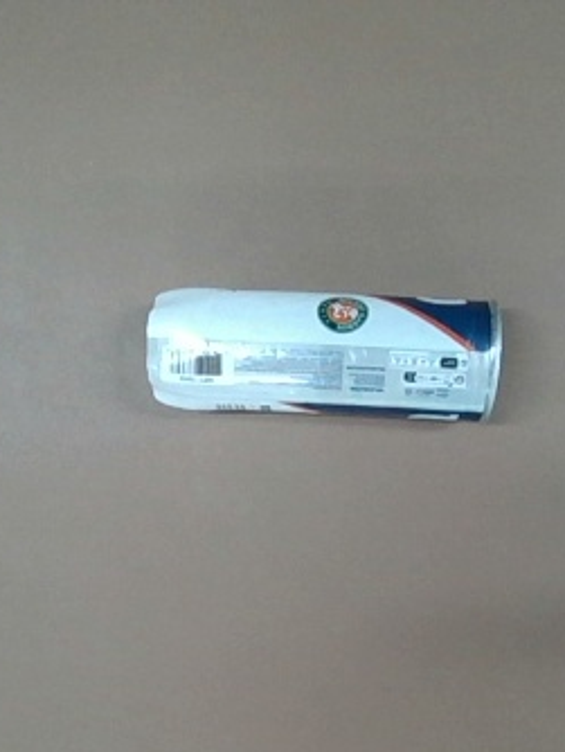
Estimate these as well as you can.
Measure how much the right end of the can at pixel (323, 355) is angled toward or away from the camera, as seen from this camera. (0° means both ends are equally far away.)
toward the camera by 2°
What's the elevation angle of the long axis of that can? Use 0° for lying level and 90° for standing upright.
1°
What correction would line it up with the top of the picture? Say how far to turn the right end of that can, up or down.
turn it up by 2°
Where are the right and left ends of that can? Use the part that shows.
(500, 363) and (147, 349)
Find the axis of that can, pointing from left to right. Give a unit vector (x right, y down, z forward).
(1.00, 0.04, -0.08)
